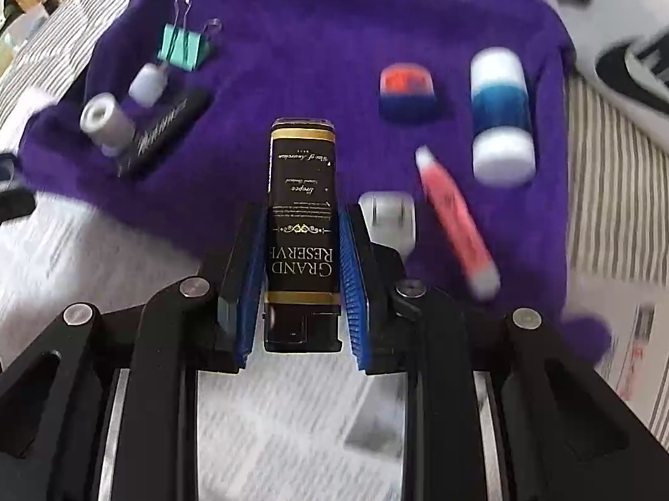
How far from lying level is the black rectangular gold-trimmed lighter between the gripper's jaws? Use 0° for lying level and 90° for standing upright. 8°
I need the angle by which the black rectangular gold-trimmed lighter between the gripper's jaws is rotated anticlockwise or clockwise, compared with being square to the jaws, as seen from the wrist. clockwise by 1°
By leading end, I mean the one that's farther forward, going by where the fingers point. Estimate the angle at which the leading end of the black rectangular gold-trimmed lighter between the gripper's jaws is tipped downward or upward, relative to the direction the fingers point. upward by 48°
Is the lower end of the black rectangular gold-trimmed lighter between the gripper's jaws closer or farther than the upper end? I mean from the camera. closer
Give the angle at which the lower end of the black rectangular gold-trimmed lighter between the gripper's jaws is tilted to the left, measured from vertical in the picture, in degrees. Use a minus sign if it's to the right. 1
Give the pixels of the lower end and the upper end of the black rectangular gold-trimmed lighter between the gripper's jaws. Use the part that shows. [299, 352] and [303, 118]
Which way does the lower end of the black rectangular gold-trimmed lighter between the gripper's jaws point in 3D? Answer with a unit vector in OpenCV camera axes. (0.01, 0.99, -0.13)
